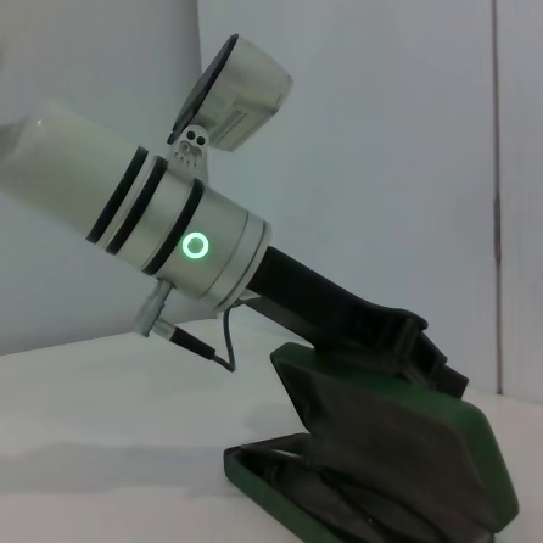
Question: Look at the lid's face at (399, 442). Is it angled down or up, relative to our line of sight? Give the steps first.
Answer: Normal (right, down, forward): [-0.71, 0.38, -0.59]
Result: down

